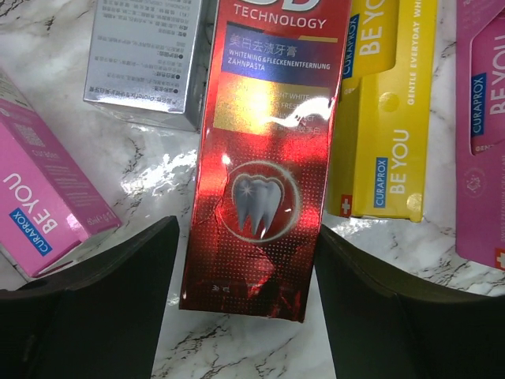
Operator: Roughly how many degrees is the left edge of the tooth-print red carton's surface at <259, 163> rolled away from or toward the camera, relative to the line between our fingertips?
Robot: 3° toward.
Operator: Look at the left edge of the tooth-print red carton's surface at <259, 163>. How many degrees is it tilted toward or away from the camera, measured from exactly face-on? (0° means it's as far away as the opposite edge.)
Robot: 4° toward.
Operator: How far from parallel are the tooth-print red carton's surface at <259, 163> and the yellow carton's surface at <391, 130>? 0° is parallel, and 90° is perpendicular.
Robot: 3°.
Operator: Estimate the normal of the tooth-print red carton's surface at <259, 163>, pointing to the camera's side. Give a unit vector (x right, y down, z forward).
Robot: [0.04, -0.02, -1.00]
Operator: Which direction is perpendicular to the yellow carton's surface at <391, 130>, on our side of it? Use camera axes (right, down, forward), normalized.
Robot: [0.00, 0.03, -1.00]
